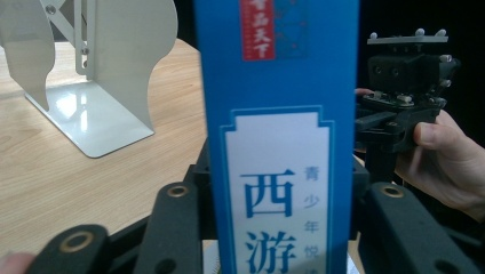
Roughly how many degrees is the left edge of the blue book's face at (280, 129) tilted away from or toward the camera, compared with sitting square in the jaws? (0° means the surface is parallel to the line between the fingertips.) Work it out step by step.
Normal (right, down, forward): [-0.04, 0.28, -0.96]
Line between the fingertips: [1.00, 0.00, 0.00]
Result: 2 degrees away from the camera

